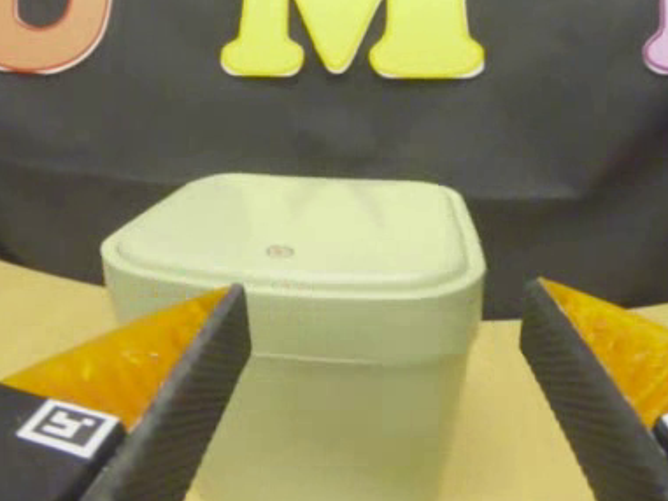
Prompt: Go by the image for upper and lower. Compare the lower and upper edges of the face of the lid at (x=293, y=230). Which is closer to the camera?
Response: the lower edge

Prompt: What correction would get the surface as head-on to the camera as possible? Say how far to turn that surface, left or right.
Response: turn it right by 2 degrees

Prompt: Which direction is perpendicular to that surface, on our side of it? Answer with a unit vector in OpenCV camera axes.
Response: x=0.00, y=-0.92, z=-0.40

